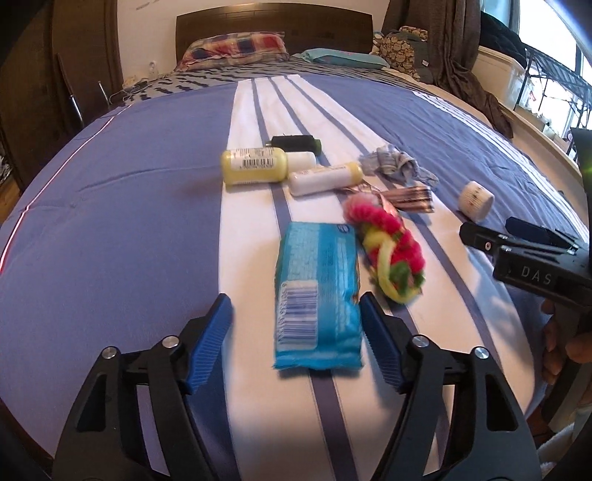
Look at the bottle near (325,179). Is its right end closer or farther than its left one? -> Farther
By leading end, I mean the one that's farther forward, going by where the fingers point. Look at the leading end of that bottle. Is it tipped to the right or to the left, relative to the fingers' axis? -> Right
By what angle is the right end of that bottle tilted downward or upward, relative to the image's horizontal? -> Up by 12 degrees
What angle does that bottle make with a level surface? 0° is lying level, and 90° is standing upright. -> 2 degrees
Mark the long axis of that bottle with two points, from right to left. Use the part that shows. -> (362,172) and (288,187)
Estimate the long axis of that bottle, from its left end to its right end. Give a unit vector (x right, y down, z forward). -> (0.94, -0.28, 0.22)
